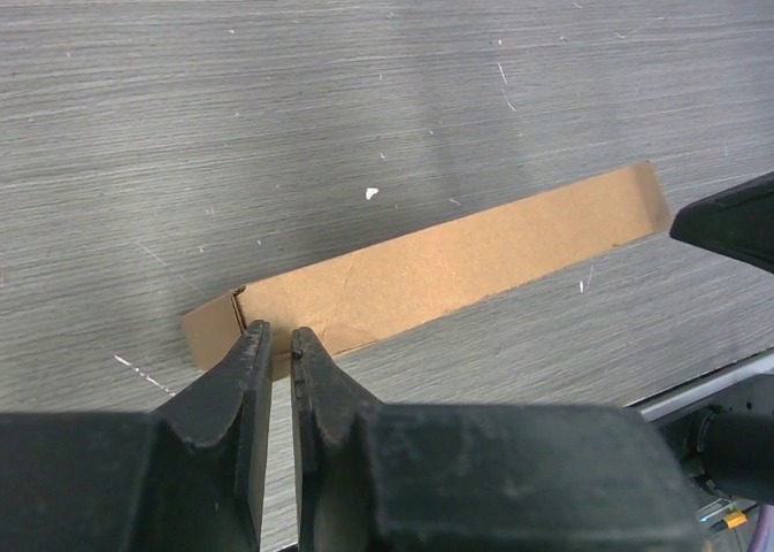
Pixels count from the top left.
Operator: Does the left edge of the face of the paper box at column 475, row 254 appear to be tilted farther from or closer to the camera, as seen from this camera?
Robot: closer
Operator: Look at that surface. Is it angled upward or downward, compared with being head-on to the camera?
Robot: up
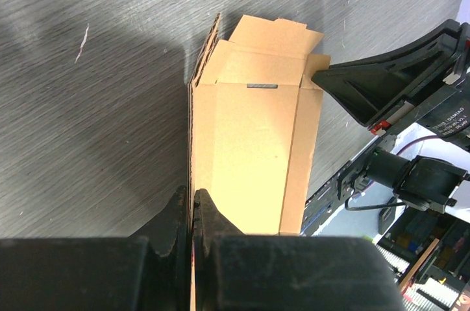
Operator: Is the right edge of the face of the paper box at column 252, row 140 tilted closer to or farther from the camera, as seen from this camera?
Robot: farther
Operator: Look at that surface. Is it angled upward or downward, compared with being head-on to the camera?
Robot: down
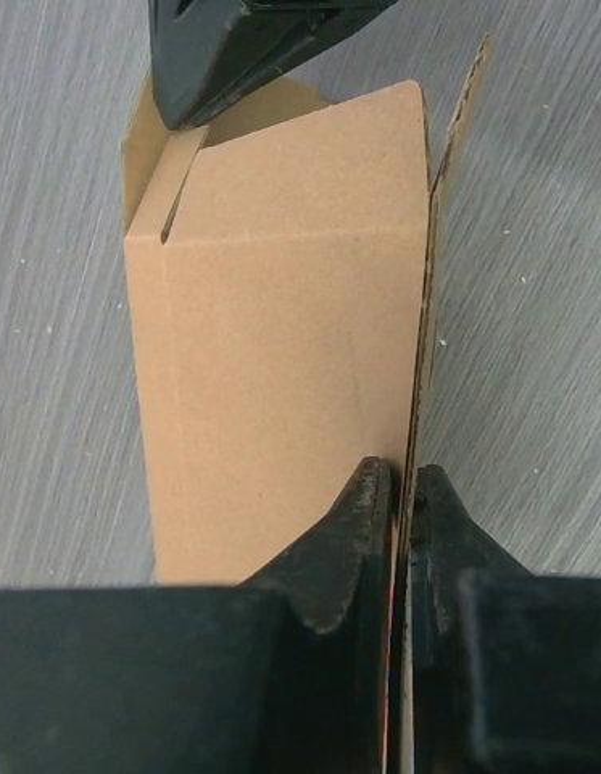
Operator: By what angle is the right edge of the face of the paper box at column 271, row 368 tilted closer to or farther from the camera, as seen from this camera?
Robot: 35 deg closer
